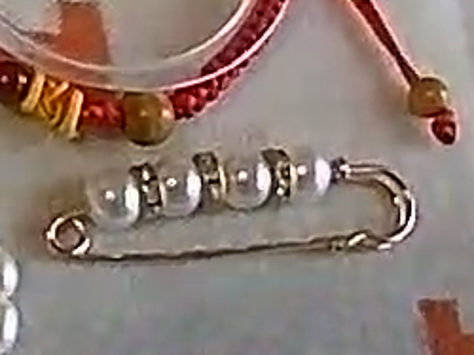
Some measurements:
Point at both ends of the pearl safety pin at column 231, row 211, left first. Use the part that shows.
column 43, row 221 and column 417, row 202
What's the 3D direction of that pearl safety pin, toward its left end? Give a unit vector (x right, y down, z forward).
(-0.90, 0.04, -0.42)
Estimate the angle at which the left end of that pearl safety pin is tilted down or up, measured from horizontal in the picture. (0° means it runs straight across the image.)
down by 3 degrees
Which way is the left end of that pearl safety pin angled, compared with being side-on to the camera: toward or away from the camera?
toward
